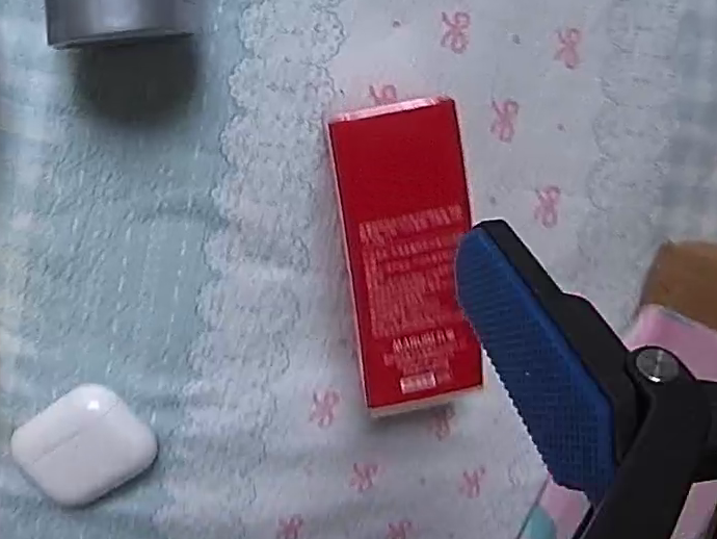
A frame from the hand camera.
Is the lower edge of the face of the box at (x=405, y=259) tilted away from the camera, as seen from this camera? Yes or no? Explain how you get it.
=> Normal (right, down, forward): (0.10, 0.29, -0.95)
Result: Yes
